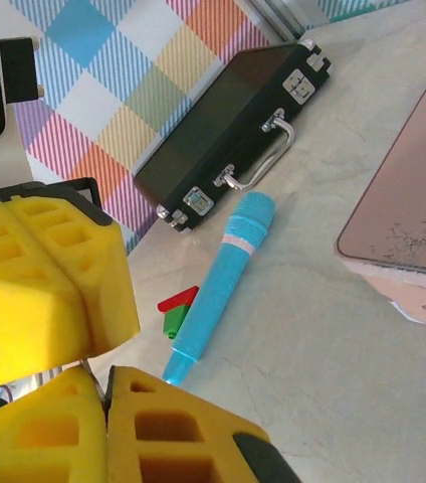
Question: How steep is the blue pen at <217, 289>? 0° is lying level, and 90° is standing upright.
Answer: 4 degrees.

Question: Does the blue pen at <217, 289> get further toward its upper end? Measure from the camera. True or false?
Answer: True.

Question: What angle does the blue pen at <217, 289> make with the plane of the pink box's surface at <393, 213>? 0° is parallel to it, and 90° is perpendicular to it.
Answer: 3 degrees.

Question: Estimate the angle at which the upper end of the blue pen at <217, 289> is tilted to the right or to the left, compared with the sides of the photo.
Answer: To the right by 26 degrees.

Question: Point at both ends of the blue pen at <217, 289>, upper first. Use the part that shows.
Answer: <264, 194> and <170, 383>

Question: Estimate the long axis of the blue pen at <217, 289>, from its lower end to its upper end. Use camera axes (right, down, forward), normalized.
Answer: [0.42, -0.87, 0.26]

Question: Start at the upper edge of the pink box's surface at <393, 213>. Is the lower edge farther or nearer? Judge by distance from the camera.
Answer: Nearer.

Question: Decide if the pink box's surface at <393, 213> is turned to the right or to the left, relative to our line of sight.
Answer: To the left.

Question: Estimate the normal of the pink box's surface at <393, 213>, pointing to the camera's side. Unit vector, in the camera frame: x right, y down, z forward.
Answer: [-0.64, -0.54, -0.55]

